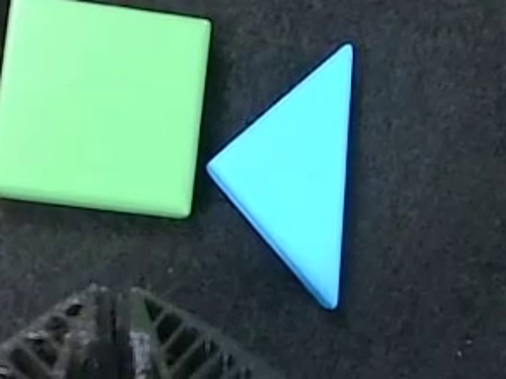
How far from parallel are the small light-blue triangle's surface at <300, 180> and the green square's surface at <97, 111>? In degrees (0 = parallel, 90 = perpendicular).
1°

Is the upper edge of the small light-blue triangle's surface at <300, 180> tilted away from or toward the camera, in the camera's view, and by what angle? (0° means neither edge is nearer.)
6° away from the camera

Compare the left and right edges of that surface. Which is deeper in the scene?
The right edge

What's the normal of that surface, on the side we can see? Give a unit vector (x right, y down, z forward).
[0.15, -0.08, -0.99]

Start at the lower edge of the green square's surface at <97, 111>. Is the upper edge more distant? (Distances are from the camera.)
Yes

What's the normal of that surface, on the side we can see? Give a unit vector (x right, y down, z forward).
[0.16, -0.08, -0.98]

